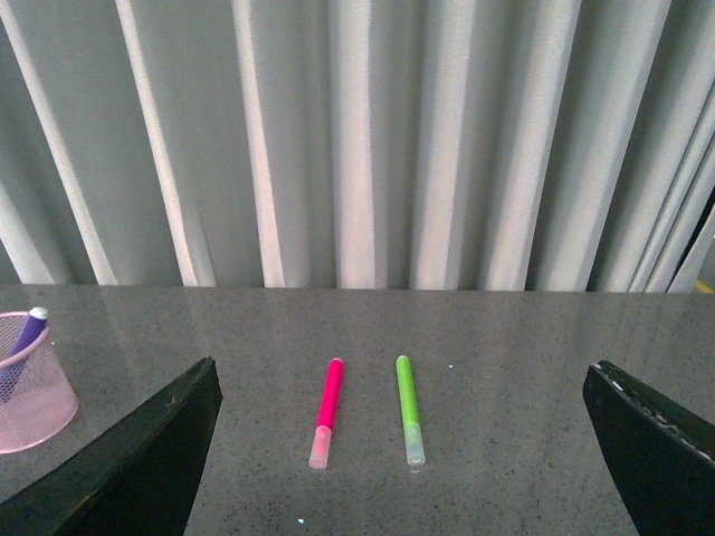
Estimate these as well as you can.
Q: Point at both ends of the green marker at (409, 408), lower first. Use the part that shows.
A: (417, 465) and (401, 355)
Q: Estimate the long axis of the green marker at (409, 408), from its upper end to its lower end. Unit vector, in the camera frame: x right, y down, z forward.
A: x=0.01, y=0.48, z=-0.88
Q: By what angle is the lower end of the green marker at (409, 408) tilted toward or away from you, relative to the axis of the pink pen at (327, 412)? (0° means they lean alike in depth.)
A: 0 degrees
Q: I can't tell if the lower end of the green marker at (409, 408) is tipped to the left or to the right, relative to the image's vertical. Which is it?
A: To the right
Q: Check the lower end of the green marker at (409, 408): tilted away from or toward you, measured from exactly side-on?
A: Toward me
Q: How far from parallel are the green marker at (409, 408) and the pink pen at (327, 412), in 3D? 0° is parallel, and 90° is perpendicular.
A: 5 degrees
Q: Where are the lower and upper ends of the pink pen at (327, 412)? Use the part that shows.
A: (316, 469) and (337, 358)
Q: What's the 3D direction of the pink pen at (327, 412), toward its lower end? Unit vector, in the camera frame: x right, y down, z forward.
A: x=-0.08, y=0.48, z=-0.87
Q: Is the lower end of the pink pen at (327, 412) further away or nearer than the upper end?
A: Nearer
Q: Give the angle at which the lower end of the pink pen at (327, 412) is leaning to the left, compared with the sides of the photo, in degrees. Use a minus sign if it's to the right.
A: 11
